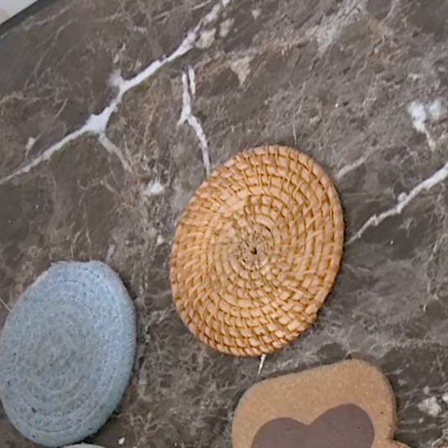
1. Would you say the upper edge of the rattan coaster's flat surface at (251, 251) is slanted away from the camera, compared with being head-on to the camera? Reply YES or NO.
YES
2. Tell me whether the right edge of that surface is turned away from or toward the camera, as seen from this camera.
toward the camera
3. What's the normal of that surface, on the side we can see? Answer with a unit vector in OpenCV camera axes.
(-0.58, -0.43, -0.70)
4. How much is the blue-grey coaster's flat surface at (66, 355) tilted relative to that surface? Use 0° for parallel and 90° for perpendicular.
1 deg
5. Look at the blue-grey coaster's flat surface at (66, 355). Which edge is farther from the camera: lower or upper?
the upper edge
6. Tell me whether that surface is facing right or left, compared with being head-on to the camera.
left
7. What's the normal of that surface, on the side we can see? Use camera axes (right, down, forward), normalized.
(-0.57, -0.43, -0.70)
